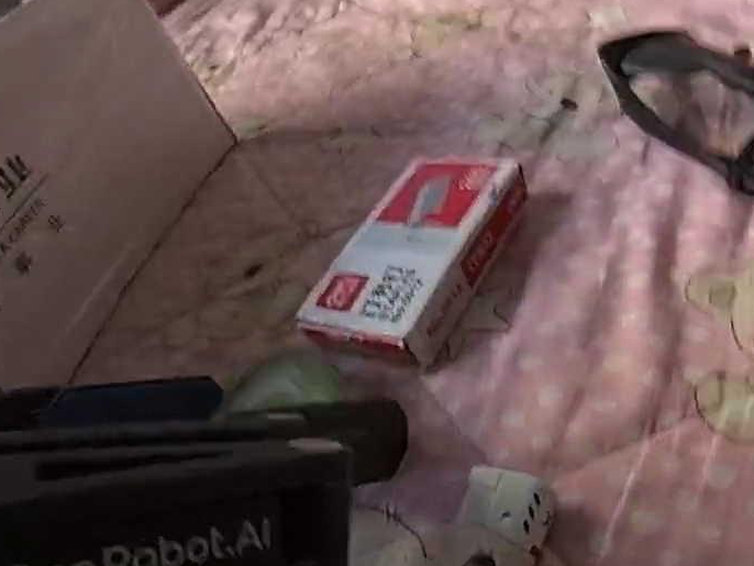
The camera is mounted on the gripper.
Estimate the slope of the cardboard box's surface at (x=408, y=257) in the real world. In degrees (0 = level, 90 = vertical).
2 degrees
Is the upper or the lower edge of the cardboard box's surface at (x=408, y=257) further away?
Upper
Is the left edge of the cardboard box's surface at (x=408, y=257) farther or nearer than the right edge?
Farther
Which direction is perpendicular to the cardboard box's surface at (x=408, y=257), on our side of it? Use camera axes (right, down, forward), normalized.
x=-0.40, y=-0.67, z=-0.63
